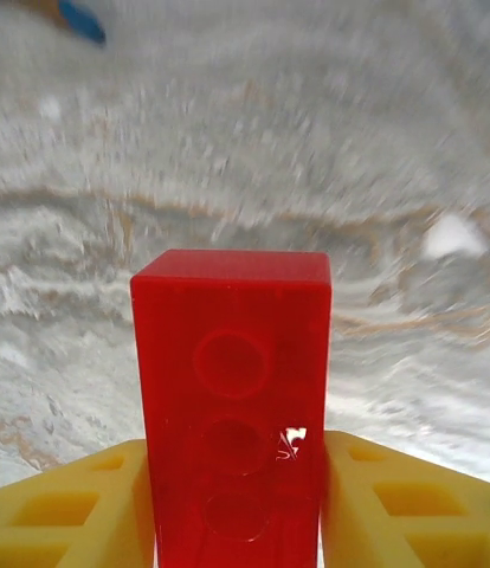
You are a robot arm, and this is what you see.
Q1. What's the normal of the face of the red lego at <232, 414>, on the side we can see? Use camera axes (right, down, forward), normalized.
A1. (-0.12, 0.24, -0.96)

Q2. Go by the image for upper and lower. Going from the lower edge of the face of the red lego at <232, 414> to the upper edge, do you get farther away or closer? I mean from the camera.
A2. closer

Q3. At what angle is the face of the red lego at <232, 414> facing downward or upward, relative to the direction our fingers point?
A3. up by 11 deg

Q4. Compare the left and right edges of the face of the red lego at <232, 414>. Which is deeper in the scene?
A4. left

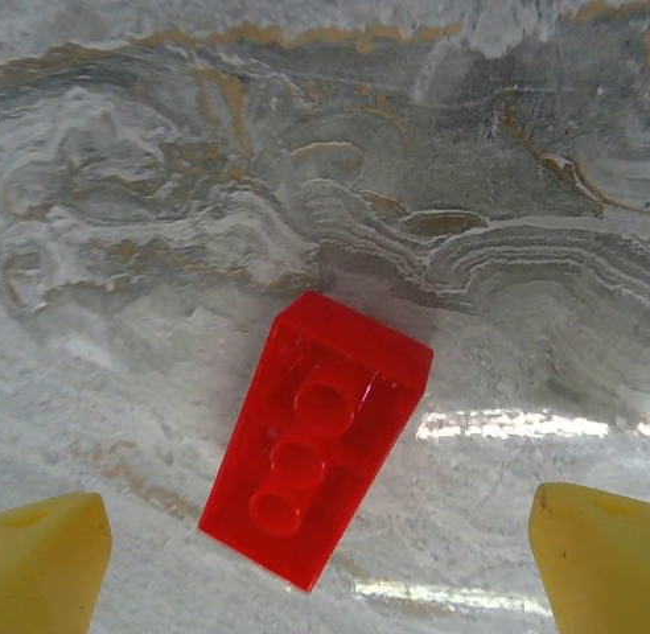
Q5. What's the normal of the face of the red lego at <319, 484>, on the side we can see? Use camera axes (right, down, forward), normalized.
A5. (-0.30, 0.34, -0.89)

